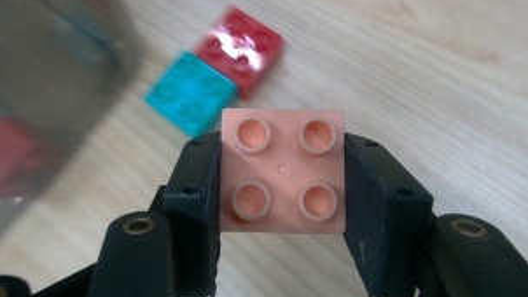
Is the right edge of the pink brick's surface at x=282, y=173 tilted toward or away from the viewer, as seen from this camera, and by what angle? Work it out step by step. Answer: Normal (right, down, forward): [0.02, -0.13, -0.99]
Result: 4° away.
